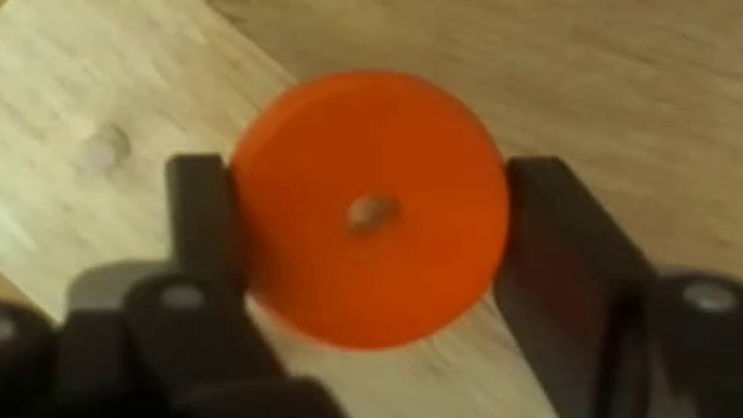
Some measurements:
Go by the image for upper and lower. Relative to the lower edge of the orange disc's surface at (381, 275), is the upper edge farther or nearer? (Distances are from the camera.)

nearer

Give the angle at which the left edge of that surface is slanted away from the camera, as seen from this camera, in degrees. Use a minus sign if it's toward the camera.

-9

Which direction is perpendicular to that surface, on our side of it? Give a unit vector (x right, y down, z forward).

(0.14, 0.26, -0.95)

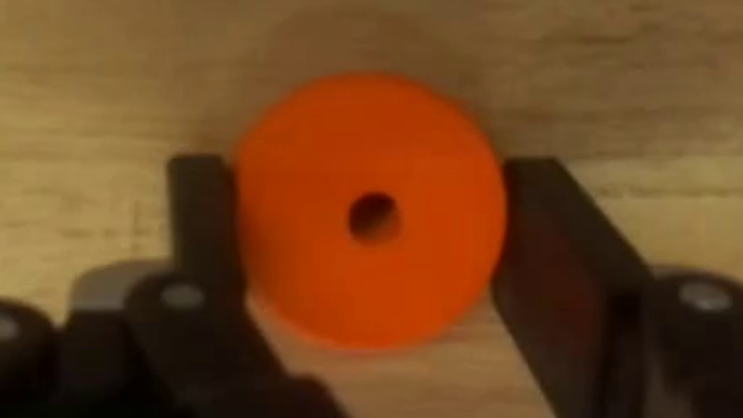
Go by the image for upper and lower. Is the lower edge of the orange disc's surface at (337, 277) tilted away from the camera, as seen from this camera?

yes

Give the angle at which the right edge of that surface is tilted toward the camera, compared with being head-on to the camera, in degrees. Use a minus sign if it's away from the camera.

-6

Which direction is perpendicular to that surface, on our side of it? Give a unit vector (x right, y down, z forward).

(0.13, 0.14, -0.98)

